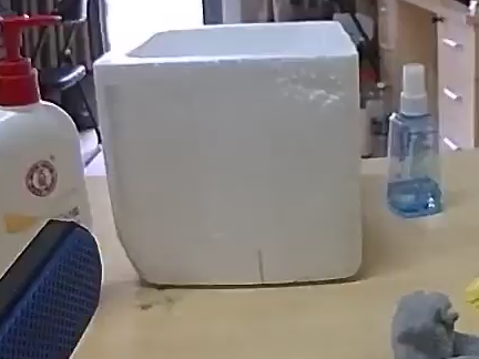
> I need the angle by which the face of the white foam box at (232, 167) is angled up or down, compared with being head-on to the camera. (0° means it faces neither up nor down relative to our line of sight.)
20 degrees down
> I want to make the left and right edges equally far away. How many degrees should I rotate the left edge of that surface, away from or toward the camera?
turn it 4 degrees toward the camera
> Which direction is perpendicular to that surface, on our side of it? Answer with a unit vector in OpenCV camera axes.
x=-0.05, y=0.35, z=-0.93
